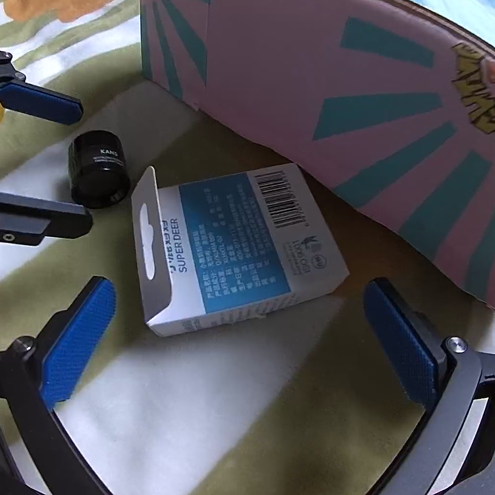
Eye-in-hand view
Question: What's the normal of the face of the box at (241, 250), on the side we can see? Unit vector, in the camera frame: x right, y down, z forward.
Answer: x=0.06, y=-0.46, z=-0.89

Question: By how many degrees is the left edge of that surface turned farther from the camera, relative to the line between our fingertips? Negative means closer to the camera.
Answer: -2

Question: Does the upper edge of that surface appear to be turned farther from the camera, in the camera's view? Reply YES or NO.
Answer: YES

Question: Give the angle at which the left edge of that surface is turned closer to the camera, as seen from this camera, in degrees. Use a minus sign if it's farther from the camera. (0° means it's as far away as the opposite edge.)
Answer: 3

